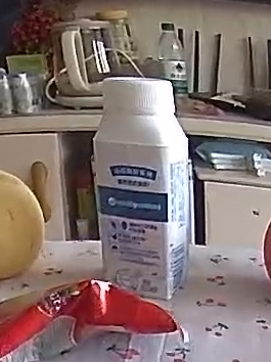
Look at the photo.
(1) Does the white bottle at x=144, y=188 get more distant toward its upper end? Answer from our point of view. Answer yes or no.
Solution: no
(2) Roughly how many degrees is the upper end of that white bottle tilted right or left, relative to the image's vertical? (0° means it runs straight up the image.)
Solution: 4° left
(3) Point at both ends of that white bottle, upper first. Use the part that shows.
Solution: x=134, y=78 and x=148, y=300
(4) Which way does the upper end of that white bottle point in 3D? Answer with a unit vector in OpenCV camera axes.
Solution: [-0.02, -0.99, -0.15]
